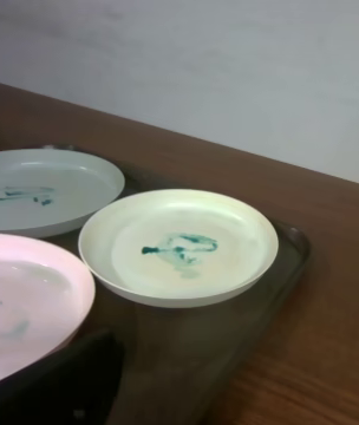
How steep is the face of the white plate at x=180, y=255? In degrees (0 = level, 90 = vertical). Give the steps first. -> Normal (right, down, forward): x=0.03, y=-0.84, z=-0.54
Up: x=0.03, y=-0.86, z=-0.51
Result: 2°
